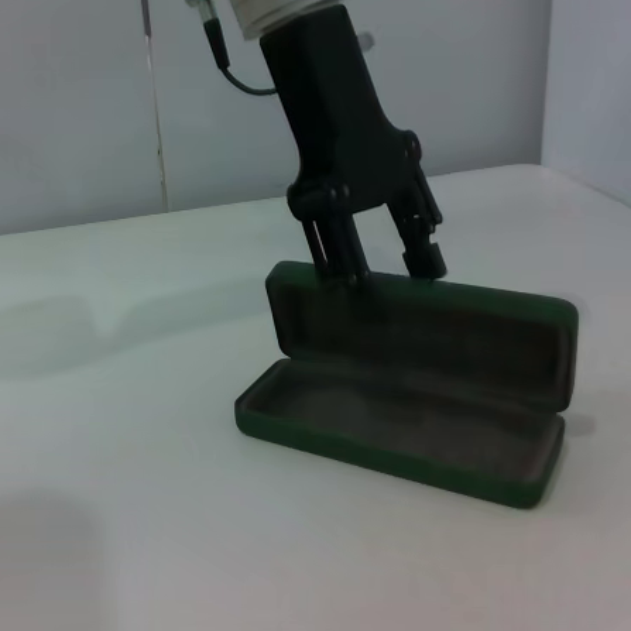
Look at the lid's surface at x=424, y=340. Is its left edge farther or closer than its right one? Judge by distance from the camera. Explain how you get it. Normal (right, down, forward): x=-0.40, y=0.54, z=-0.75
Result: farther
